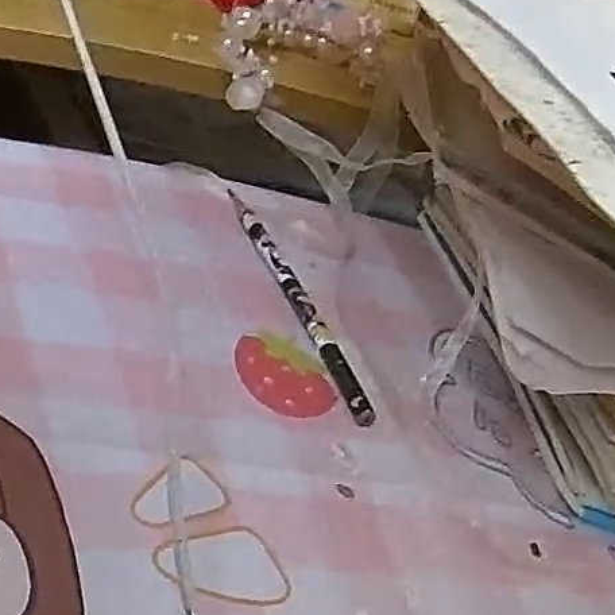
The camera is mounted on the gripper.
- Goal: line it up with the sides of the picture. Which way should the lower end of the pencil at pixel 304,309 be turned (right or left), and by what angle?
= turn it 31° left
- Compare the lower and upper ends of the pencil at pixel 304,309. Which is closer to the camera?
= the lower end
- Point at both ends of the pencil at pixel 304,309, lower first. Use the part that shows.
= 370,426 and 231,195
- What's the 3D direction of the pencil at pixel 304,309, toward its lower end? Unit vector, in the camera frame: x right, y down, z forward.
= [0.40, 0.63, -0.66]
